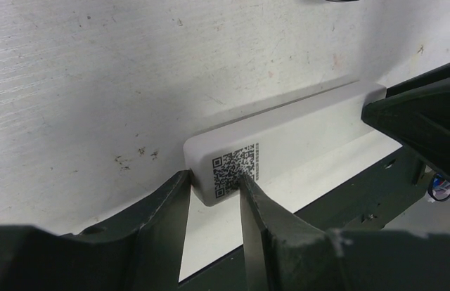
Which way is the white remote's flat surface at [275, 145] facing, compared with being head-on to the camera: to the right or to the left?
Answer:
Right.
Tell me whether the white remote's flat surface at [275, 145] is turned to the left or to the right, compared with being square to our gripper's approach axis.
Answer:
Right.
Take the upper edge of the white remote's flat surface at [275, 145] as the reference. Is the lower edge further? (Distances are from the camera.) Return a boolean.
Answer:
True
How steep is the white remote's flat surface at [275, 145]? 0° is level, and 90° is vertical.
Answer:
2 degrees.
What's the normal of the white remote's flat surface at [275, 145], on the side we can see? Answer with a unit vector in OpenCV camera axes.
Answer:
x=0.50, y=0.41, z=-0.76
